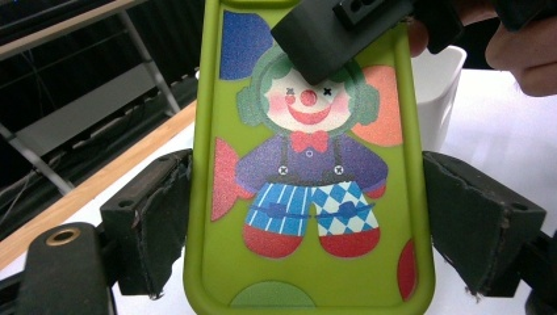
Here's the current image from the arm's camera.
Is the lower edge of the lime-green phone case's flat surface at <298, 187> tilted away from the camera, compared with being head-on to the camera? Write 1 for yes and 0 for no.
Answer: 0
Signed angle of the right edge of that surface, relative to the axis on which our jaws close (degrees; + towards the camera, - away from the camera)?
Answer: 0
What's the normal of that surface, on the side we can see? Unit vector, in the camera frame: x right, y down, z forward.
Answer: [-0.01, -0.25, -0.97]
